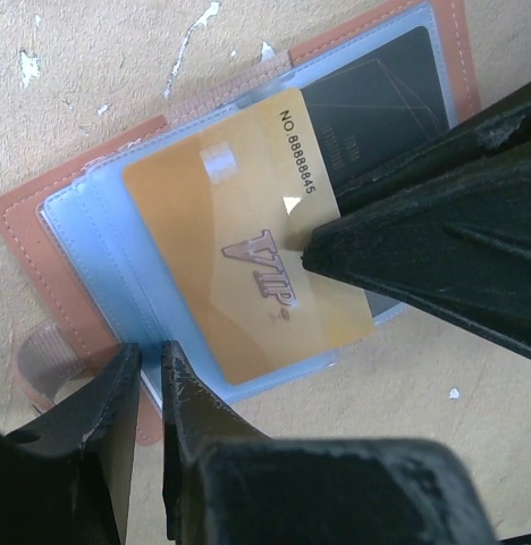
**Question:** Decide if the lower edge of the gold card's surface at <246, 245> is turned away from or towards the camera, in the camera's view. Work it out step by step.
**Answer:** Normal (right, down, forward): (0.23, 0.39, -0.89)
Result: Away from the camera

